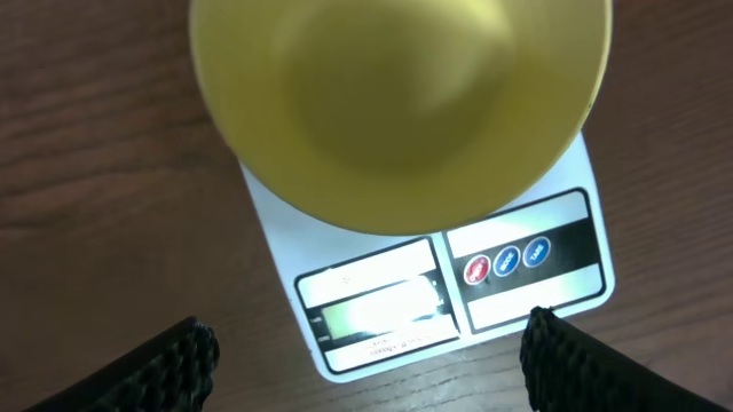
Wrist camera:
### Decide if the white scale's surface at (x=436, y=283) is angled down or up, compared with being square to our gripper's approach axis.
Up

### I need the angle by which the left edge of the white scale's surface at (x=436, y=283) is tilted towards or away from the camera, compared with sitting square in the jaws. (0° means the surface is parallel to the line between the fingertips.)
0 degrees

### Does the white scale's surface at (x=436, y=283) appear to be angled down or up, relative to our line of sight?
Down

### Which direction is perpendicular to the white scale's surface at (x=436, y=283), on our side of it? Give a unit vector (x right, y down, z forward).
[-0.01, 0.17, -0.99]

